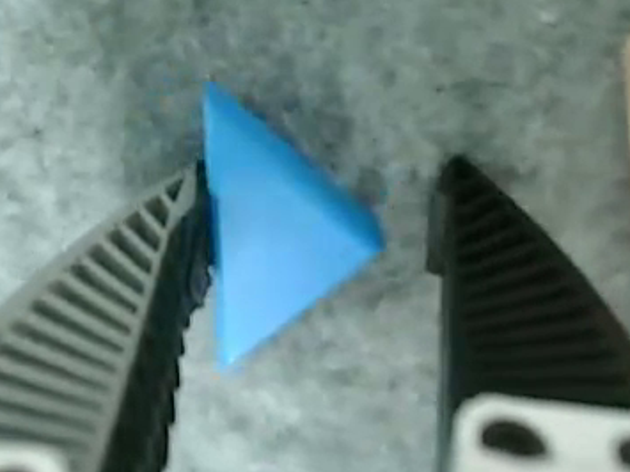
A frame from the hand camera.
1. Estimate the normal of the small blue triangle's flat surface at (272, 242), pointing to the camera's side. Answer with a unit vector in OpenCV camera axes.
x=0.02, y=0.47, z=-0.88
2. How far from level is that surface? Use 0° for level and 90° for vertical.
7°.
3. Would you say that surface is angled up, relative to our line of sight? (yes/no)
No.
